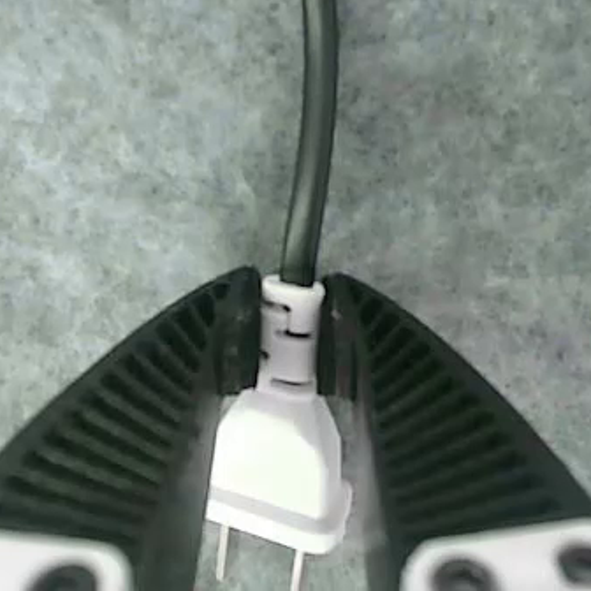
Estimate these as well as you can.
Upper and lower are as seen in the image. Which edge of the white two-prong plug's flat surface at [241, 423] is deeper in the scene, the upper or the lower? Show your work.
Normal (right, down, forward): x=-0.27, y=0.30, z=-0.91
Result: Lower.

